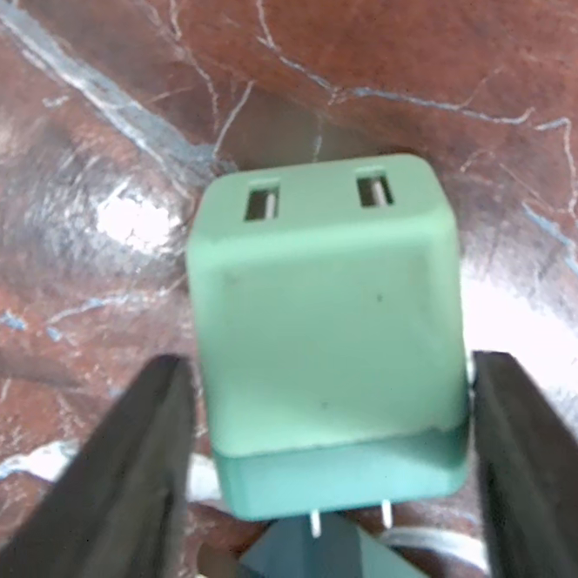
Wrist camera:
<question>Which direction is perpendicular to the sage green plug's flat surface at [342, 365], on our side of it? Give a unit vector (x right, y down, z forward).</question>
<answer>[-0.02, 0.49, -0.87]</answer>
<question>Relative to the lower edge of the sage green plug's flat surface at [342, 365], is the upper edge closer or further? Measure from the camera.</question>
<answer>closer</answer>
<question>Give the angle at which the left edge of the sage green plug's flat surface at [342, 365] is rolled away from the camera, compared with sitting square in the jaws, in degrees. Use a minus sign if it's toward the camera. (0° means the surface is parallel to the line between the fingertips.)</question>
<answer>-2</answer>
